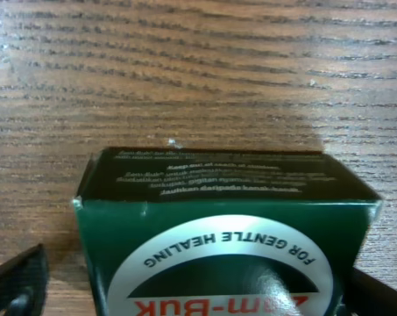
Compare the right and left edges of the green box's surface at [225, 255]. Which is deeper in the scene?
The right edge
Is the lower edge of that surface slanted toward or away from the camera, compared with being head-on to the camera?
Away
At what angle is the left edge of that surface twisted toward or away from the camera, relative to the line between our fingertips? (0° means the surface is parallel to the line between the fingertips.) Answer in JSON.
{"direction": "toward", "degrees": 3}
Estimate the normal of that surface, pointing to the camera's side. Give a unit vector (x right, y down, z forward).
(0.10, 0.38, -0.92)
